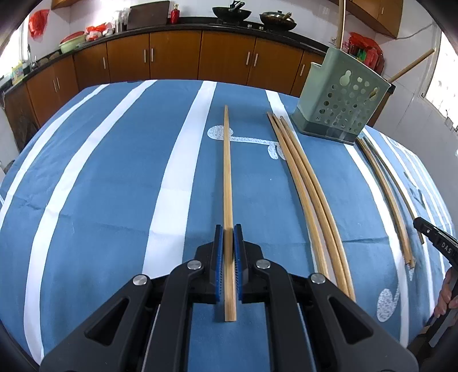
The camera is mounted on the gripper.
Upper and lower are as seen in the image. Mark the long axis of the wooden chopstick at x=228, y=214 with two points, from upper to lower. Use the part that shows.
x=225, y=105 and x=230, y=321

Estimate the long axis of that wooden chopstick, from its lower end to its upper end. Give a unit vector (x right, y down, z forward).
(-0.02, -0.78, 0.63)

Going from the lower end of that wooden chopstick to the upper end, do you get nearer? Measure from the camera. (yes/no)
No.

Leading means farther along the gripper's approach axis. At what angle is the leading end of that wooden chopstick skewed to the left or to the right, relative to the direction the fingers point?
1 degree to the left.

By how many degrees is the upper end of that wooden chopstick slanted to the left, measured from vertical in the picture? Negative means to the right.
1

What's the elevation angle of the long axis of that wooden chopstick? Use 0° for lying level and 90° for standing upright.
1 degree.

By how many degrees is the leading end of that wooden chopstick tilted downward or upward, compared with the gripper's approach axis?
35 degrees upward.

